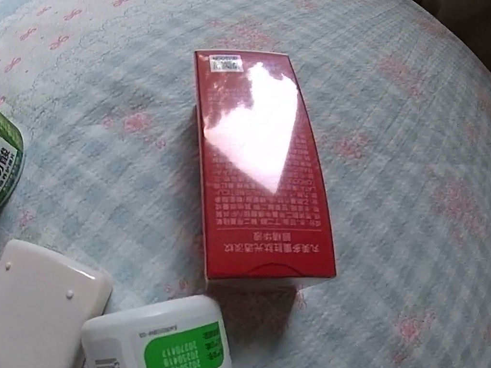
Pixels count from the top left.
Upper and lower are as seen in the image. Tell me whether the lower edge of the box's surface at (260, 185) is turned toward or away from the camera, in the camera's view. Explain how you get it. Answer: Normal (right, down, forward): (0.19, -0.42, -0.89)
Result: Toward the camera.
